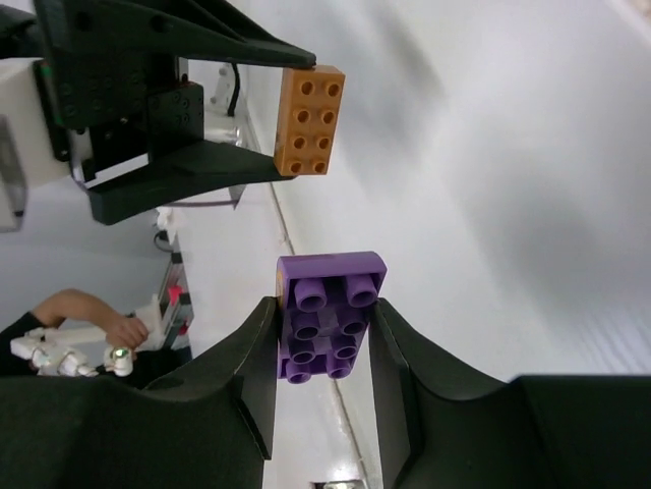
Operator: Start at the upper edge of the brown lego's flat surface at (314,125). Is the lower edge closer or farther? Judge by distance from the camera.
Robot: farther
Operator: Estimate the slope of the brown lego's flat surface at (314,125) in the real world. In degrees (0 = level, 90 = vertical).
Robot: 80°
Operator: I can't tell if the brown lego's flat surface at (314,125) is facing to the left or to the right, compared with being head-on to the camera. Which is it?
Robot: to the right
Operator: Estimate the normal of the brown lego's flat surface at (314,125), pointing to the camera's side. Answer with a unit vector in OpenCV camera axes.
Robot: [0.32, 0.58, -0.75]
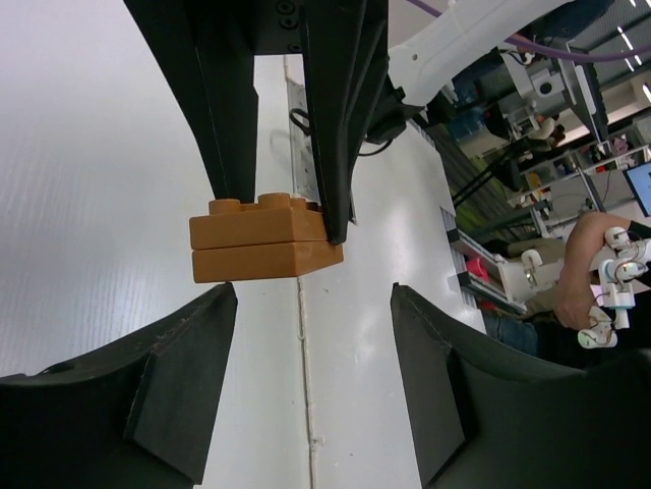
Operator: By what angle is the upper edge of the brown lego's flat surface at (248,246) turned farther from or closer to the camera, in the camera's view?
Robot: 2° closer to the camera
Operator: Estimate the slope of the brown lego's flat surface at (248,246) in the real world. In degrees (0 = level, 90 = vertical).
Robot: 68°
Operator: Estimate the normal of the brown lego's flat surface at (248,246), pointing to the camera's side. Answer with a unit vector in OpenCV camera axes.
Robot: [-0.21, 0.02, -0.98]
